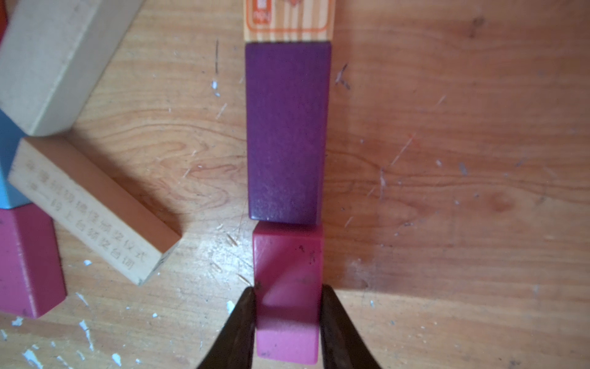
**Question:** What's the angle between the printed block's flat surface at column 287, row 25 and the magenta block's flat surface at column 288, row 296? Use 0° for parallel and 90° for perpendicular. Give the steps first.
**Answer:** Normal (right, down, forward): x=-0.09, y=0.25, z=-0.96
Other normal: x=-0.10, y=0.19, z=-0.98
Result: 4°.

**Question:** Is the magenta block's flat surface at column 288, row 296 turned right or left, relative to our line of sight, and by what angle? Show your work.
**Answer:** Normal (right, down, forward): x=-0.10, y=0.19, z=-0.98
Result: Left by 9°.

